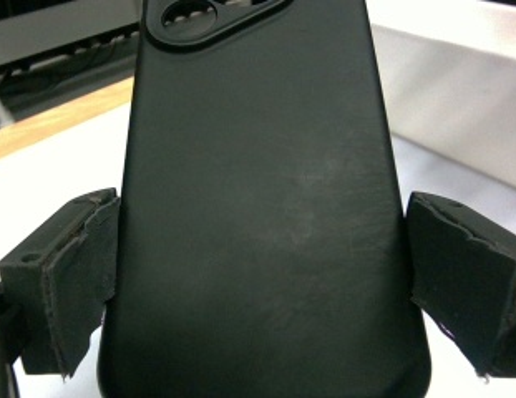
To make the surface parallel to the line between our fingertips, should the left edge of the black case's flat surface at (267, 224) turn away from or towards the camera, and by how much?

0 deg

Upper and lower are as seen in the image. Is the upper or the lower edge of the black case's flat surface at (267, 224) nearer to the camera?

the lower edge

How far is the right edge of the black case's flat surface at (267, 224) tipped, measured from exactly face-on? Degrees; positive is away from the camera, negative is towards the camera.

6

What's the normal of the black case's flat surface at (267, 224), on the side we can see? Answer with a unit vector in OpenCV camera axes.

[0.08, -0.30, -0.95]

